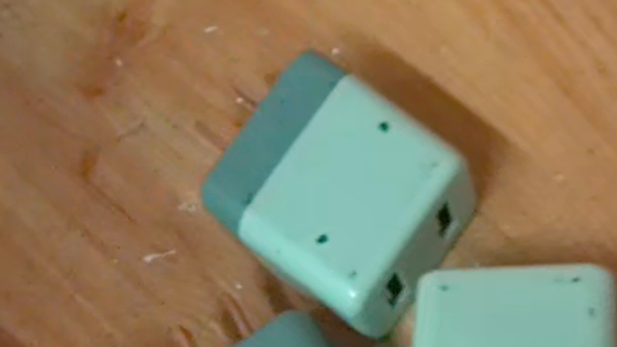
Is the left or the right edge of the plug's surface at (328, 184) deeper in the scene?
the left edge
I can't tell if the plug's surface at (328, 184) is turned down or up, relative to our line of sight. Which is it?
up
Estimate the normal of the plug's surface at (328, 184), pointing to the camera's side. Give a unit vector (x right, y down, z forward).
[-0.29, -0.41, -0.86]
